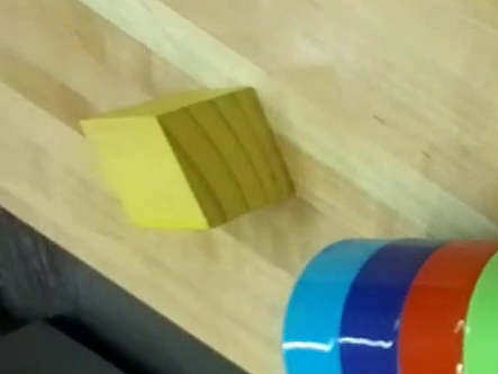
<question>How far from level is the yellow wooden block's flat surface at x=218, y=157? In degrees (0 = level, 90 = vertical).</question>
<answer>88 degrees</answer>
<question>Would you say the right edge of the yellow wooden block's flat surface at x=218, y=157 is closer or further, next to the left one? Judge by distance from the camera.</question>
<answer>further</answer>
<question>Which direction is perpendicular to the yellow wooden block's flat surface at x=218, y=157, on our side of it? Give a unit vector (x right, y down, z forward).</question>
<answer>(0.64, -0.04, -0.77)</answer>
